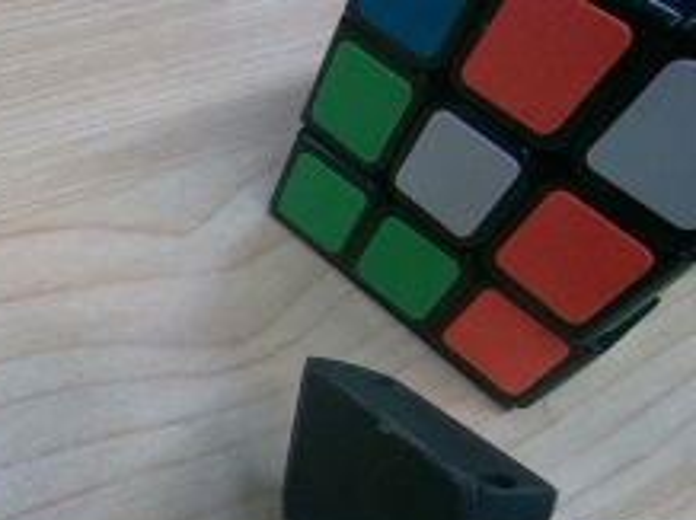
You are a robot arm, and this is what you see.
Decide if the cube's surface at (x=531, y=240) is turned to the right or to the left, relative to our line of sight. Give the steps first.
Normal (right, down, forward): x=-0.52, y=0.39, z=-0.76
Result: to the left
